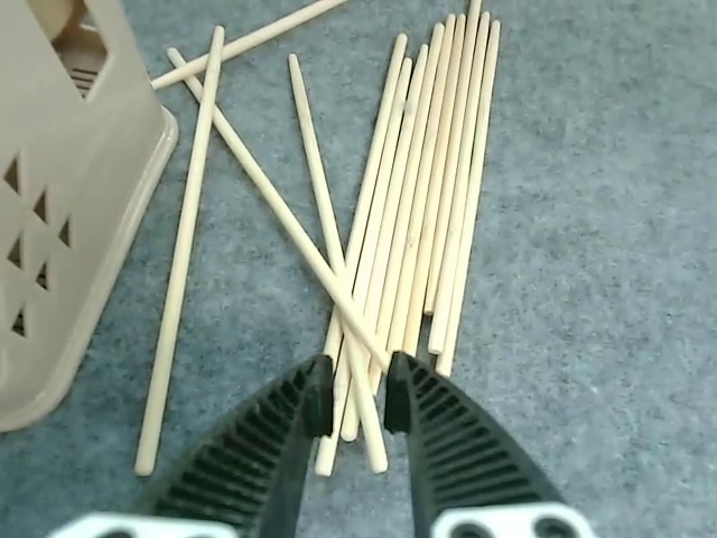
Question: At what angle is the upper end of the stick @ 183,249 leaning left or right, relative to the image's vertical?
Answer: Right by 10 degrees.

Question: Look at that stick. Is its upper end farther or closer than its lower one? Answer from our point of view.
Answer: Farther.

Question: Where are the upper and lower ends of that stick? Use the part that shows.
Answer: 221,26 and 143,475

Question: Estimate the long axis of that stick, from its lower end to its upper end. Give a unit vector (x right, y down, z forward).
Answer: (0.01, -0.91, 0.42)

